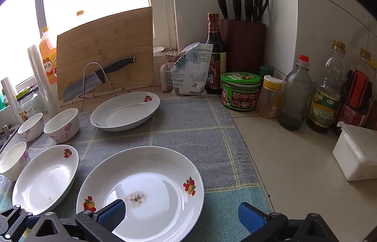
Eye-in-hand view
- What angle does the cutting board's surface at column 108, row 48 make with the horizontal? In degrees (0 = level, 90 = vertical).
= 68°
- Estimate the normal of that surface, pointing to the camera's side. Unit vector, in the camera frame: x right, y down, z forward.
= [-0.03, 0.18, -0.98]
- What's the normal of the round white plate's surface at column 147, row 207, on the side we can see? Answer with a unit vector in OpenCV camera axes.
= [-0.06, -0.83, -0.55]
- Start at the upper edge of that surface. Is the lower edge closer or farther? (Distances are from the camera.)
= closer
